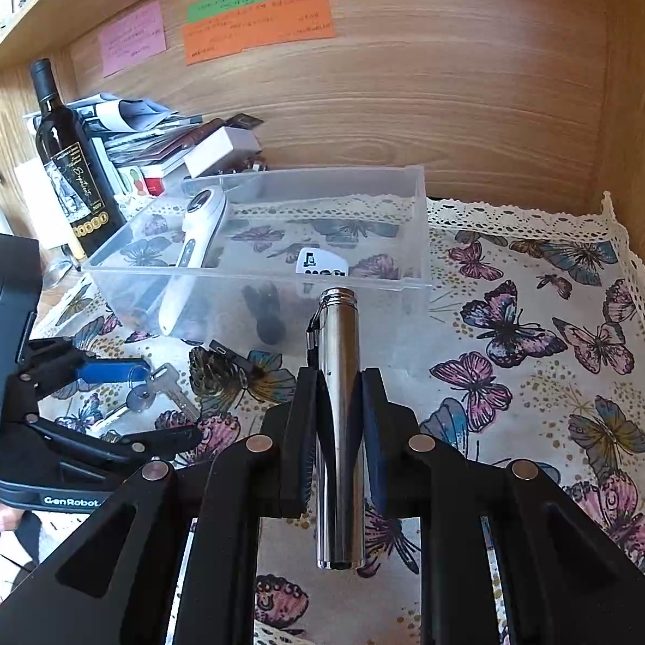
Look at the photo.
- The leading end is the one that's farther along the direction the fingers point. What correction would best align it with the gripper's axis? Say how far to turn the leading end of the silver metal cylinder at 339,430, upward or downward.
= Turn it 40° downward.
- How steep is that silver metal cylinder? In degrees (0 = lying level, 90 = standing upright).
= 13°.
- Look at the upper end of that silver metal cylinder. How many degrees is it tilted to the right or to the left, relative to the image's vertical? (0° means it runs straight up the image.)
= 1° to the left.
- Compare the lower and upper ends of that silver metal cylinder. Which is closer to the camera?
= The lower end.
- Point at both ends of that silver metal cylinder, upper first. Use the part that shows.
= 336,288 and 341,569
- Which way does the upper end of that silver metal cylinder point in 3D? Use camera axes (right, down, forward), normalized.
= x=0.01, y=-0.86, z=0.51
